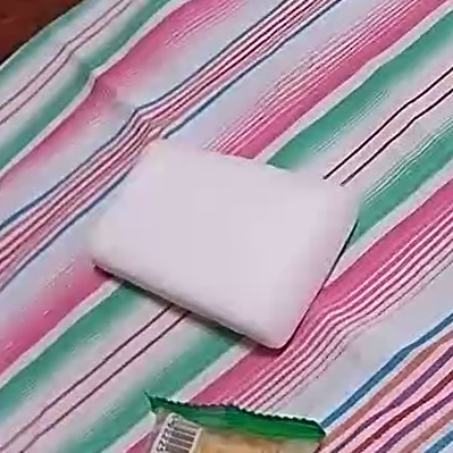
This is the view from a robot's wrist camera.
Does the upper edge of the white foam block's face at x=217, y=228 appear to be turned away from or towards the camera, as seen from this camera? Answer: away from the camera
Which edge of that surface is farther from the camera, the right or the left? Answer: the left edge
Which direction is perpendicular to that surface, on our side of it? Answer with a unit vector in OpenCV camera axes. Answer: (-0.46, -0.47, -0.75)
